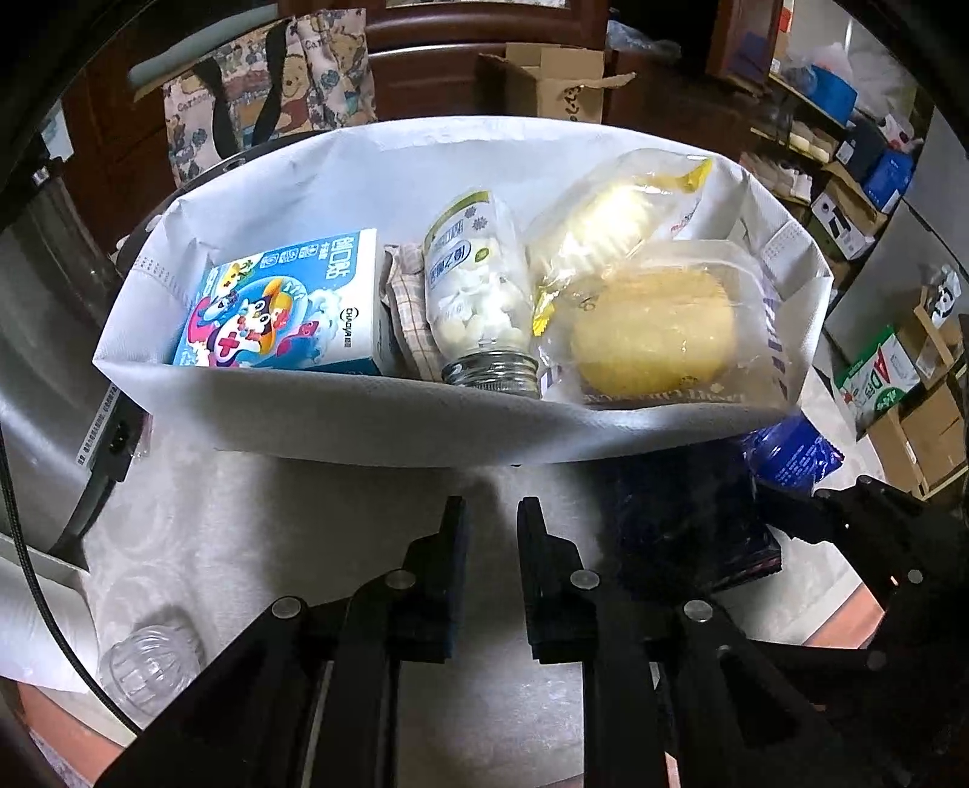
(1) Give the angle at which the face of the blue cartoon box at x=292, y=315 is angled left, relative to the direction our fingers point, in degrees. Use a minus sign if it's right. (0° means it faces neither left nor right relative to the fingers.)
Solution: -4
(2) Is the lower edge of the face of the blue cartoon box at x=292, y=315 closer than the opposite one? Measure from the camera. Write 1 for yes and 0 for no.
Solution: 1
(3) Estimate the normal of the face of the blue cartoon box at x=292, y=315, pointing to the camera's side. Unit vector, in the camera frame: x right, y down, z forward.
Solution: x=0.05, y=-0.49, z=-0.87
